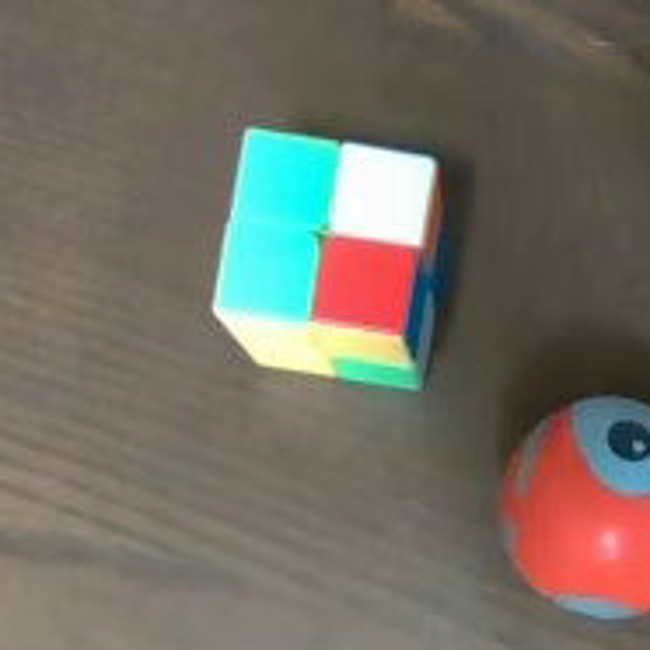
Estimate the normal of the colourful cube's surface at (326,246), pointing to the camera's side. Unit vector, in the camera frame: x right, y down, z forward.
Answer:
(-0.15, -0.29, -0.94)
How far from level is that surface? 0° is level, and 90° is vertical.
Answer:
1 degree.
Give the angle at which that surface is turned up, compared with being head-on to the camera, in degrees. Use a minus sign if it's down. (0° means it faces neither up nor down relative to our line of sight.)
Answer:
21
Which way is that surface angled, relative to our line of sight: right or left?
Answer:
Left.
